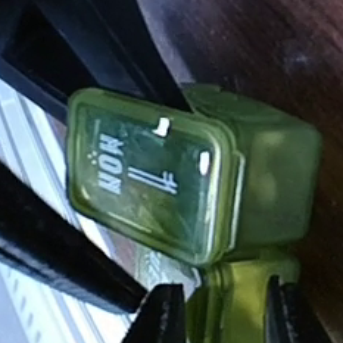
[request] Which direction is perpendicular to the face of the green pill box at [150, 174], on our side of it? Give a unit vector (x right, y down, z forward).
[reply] [-0.60, 0.20, -0.77]
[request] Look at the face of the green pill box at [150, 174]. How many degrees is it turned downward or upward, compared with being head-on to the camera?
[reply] downward by 15 degrees
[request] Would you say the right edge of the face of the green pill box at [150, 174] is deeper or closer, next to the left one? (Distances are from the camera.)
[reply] closer
